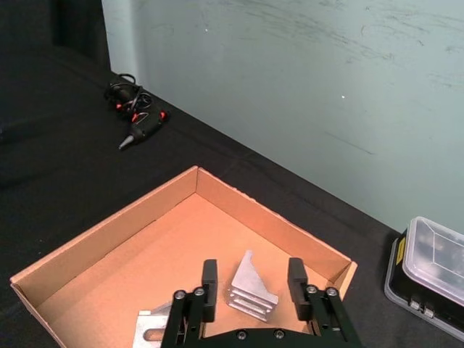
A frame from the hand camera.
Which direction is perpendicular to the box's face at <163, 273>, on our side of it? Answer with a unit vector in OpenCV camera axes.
x=0.17, y=-0.77, z=-0.62
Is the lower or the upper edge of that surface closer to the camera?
Lower.
